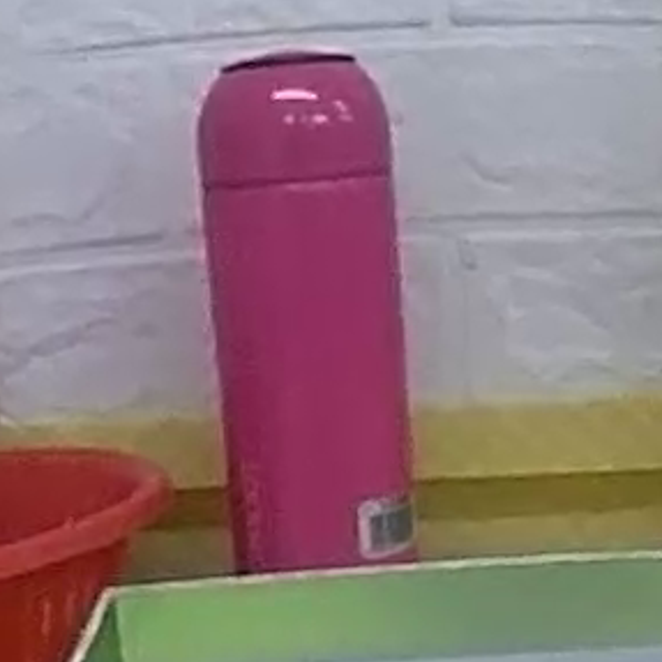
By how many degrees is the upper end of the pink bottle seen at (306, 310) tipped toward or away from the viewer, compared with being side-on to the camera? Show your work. Ends: upper (284, 53); lower (330, 570)
Axis, lower to upper (right, down, forward): [-0.09, -0.99, -0.11]
Result: 6 degrees toward the viewer
